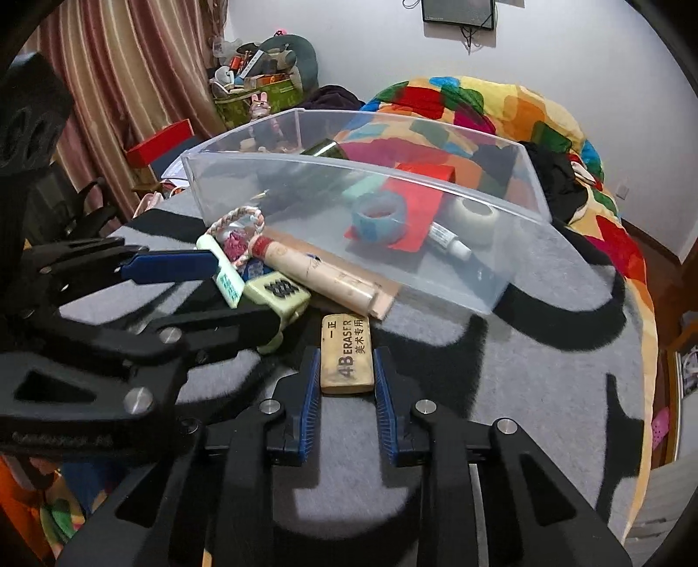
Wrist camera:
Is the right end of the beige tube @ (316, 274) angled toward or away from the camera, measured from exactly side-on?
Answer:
Toward the camera
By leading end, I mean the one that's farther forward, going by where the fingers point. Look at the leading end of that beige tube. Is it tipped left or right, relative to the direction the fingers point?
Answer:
Left
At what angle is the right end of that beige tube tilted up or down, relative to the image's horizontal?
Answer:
27 degrees down
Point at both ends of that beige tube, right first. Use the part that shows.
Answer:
(380, 306) and (252, 242)
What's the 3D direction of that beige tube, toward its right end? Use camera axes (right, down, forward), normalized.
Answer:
(0.85, 0.42, -0.30)
